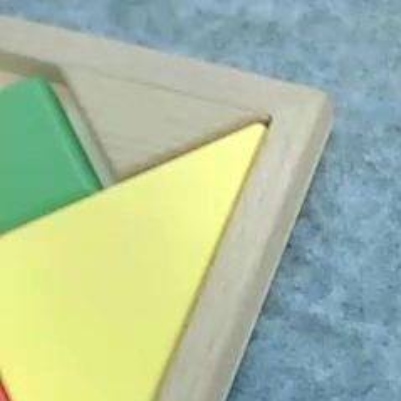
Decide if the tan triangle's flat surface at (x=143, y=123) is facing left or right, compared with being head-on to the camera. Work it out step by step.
Normal (right, down, forward): (-0.32, -0.50, -0.81)
Result: Left.
